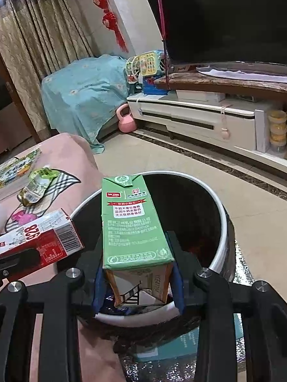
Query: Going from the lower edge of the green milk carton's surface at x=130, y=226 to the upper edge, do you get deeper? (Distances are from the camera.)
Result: Yep.
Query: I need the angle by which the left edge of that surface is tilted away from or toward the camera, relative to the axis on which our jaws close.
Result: 2° away.
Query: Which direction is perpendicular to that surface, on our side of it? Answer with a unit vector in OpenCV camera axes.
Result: x=-0.02, y=-0.83, z=-0.56
